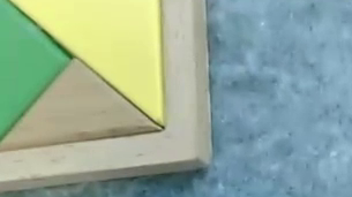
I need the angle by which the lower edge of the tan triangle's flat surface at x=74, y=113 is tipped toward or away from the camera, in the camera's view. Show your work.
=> Normal (right, down, forward): (-0.42, -0.34, -0.84)
Result: toward the camera by 21°
